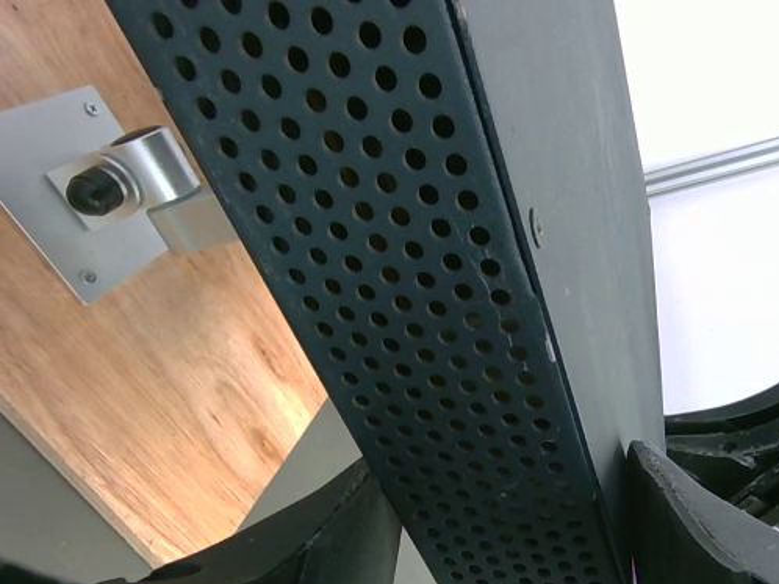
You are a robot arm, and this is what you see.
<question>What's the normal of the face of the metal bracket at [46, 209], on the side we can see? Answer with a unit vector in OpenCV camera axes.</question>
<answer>(0.84, -0.24, -0.48)</answer>
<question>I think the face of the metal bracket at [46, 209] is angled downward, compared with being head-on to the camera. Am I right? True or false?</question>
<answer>False</answer>
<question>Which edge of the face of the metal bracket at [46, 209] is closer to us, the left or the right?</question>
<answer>Left</answer>
